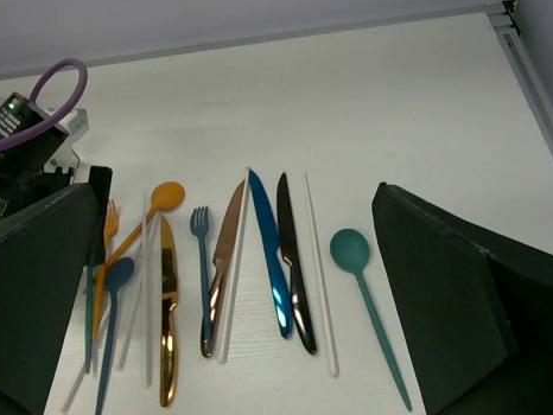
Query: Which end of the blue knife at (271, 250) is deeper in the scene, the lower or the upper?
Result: upper
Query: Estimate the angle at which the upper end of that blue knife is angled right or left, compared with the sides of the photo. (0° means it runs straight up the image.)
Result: 11° left
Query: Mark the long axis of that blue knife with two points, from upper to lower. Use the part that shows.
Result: (255, 170) and (289, 337)
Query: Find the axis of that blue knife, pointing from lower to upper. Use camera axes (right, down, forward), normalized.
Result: (-0.18, -0.84, 0.51)
